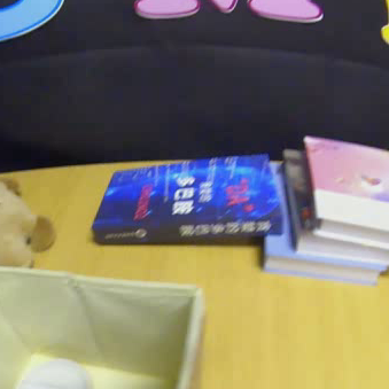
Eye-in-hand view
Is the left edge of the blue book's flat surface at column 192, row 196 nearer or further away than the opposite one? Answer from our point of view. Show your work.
Normal (right, down, forward): (-0.17, -0.82, -0.55)
Result: Further away.

